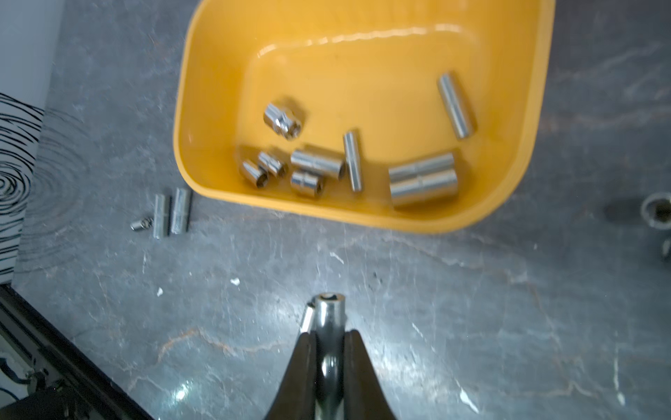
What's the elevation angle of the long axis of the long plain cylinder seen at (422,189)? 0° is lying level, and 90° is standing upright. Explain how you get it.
Ends: right (457,181); left (390,196)
Axis, left to right (right, down, forward): [0.93, -0.20, -0.30]
Up: [-0.32, -0.04, -0.95]
Result: 0 degrees
